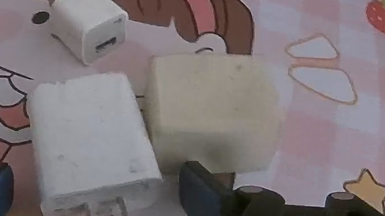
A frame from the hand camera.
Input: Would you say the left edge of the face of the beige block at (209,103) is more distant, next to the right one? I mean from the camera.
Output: No.
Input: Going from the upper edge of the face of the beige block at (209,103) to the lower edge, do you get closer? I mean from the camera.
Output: Yes.
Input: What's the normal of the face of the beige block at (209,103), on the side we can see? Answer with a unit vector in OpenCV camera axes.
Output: x=0.15, y=-0.54, z=-0.83
